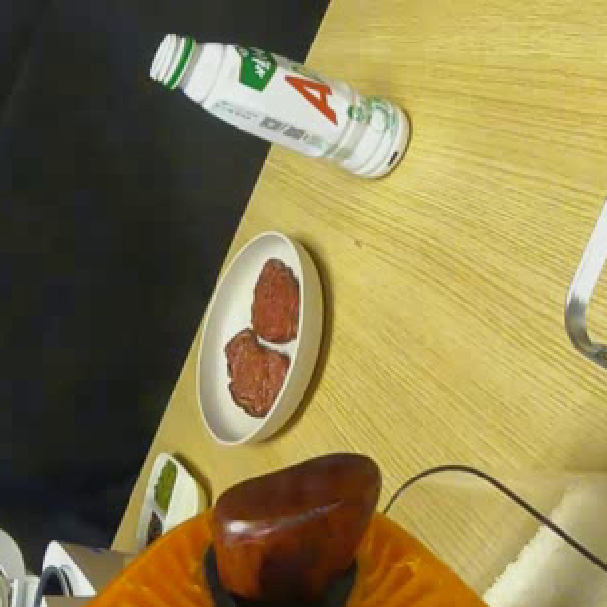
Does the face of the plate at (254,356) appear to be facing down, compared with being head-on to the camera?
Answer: No.
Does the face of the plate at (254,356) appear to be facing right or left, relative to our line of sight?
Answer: Left.
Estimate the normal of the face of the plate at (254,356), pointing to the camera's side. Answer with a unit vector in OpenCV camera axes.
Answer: x=-0.85, y=-0.16, z=-0.50
